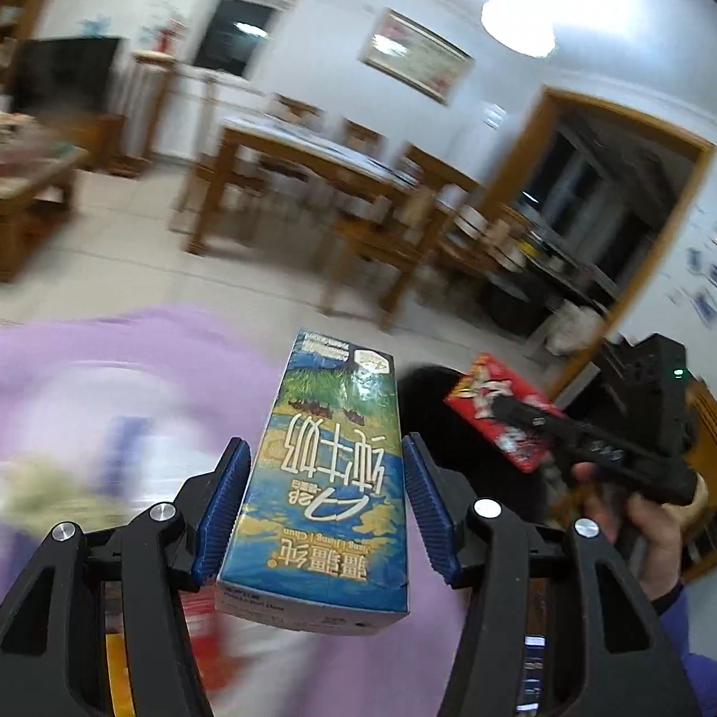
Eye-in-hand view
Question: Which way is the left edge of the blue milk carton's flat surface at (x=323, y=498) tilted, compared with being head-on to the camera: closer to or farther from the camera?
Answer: closer

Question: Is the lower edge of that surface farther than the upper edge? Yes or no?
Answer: no

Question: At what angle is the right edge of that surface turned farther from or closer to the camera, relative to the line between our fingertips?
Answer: farther by 13°

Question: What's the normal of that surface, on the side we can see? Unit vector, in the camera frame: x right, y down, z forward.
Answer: [0.28, -0.80, -0.54]

